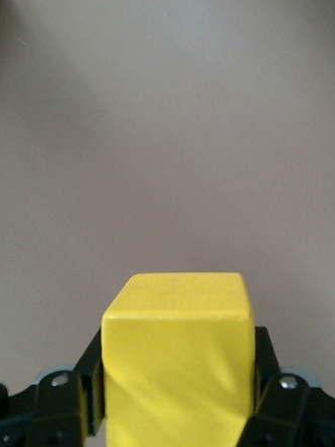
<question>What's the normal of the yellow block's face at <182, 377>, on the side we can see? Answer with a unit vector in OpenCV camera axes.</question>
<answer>[-0.13, 0.06, -0.99]</answer>
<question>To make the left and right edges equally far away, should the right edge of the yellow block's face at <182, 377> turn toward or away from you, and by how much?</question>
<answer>turn it 6° away from me</answer>
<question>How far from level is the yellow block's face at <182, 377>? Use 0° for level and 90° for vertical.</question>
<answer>8°</answer>
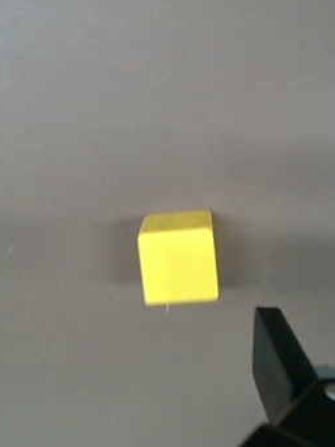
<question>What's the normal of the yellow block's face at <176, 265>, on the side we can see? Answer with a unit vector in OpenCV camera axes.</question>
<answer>[-0.04, 0.28, -0.96]</answer>
